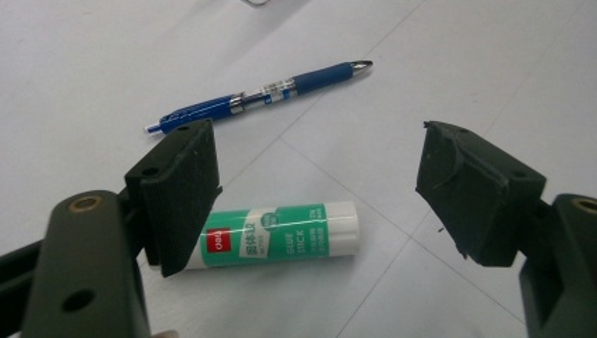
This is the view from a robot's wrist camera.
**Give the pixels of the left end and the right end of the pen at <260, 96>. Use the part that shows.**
<144, 128> and <372, 65>

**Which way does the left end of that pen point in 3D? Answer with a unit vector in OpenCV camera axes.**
[-0.95, 0.29, -0.08]

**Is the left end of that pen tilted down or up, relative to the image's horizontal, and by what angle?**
down by 15°

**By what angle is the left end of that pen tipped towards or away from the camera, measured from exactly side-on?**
towards by 2°

